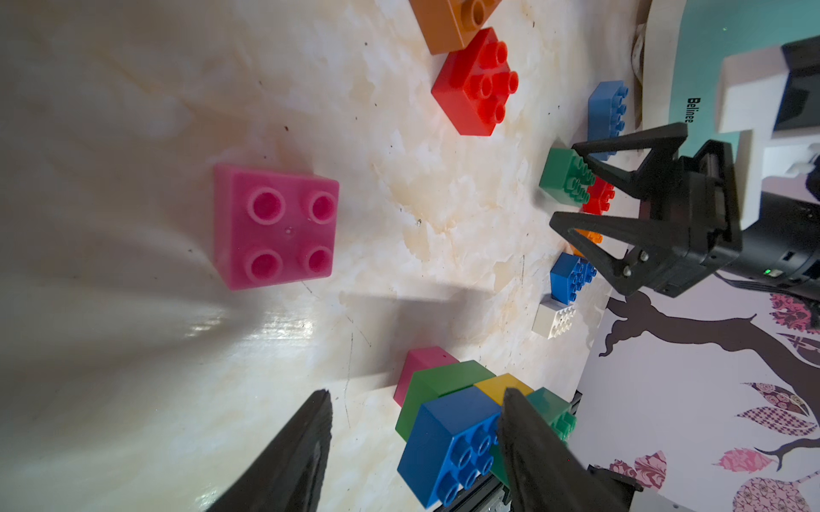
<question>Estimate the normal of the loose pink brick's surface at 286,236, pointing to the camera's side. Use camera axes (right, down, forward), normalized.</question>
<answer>(0.69, 0.29, -0.66)</answer>
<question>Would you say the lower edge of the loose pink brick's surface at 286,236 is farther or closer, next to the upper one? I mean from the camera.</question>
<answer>farther</answer>
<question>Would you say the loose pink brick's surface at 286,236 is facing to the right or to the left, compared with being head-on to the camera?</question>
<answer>to the right</answer>
